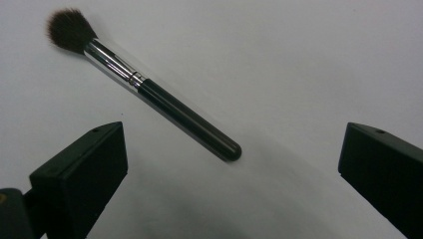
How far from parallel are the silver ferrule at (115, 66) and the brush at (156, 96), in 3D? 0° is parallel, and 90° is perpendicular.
1 degree
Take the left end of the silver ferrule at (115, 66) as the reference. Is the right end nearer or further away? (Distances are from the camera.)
nearer
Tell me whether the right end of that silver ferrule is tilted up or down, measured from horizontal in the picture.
down
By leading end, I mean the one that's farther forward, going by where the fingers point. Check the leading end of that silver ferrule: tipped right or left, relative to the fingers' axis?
left
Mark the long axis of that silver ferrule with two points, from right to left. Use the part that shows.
(140, 85) and (86, 44)
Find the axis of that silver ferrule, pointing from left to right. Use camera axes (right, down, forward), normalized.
(0.80, 0.59, -0.10)
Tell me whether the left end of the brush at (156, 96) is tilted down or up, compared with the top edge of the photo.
up
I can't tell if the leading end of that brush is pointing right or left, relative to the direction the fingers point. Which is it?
left
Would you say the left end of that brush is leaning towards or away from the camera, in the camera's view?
away from the camera
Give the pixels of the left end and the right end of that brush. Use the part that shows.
(50, 17) and (238, 158)
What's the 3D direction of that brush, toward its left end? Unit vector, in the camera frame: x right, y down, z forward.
(-0.80, -0.59, 0.11)
